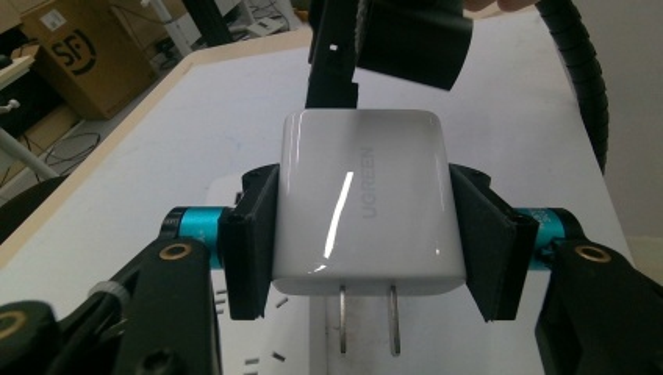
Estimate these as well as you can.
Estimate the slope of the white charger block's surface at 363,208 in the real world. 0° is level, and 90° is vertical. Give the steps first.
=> Normal (right, down, forward): (-0.02, -0.45, -0.90)
Up: (-0.27, -0.69, -0.67)
Result: 24 deg.
